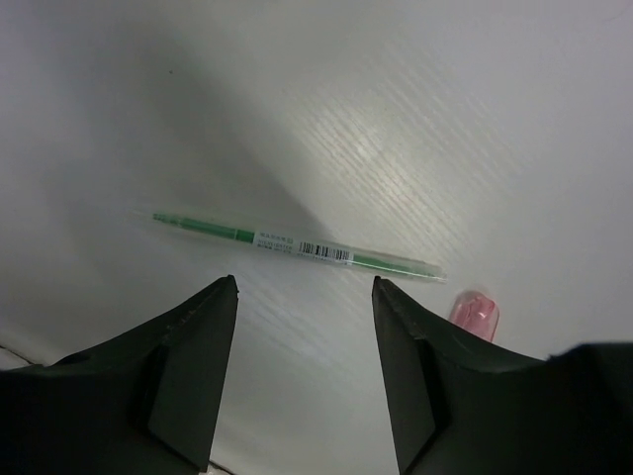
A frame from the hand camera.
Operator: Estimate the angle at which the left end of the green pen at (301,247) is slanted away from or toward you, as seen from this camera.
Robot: 11 degrees toward
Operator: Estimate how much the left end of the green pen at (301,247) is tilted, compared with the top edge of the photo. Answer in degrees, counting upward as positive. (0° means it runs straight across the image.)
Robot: 11
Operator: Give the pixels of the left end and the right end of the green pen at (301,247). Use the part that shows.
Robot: (152,217) and (446,276)
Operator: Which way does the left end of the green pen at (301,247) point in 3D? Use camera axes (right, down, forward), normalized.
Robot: (-0.96, -0.20, -0.20)
